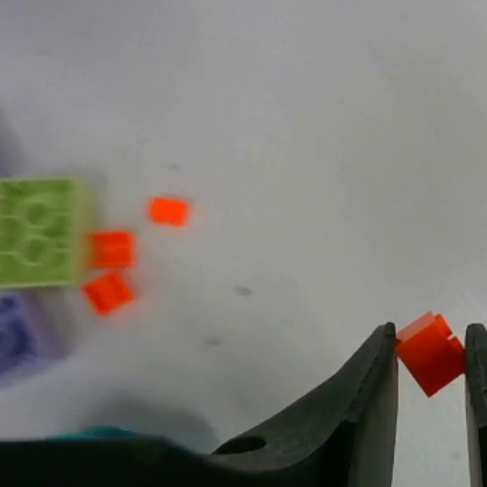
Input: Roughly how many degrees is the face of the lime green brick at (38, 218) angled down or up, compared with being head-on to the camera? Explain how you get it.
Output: Normal (right, down, forward): (0.08, -0.31, -0.95)
Result: Up by 20 deg.
